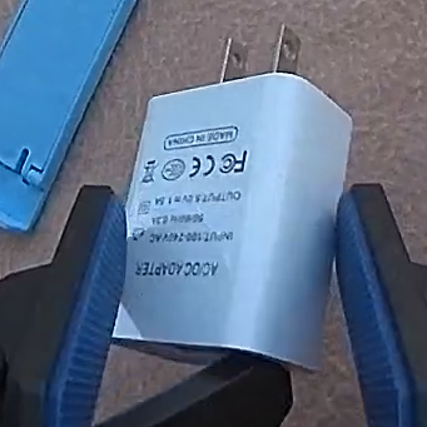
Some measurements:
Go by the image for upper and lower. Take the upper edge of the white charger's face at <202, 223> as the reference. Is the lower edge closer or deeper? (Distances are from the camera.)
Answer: closer
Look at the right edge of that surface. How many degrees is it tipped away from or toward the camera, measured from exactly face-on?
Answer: 42° toward the camera
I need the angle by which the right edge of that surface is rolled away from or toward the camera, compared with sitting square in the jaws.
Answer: 38° toward the camera
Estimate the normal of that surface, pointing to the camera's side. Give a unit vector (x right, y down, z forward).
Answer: (-0.62, -0.35, -0.70)
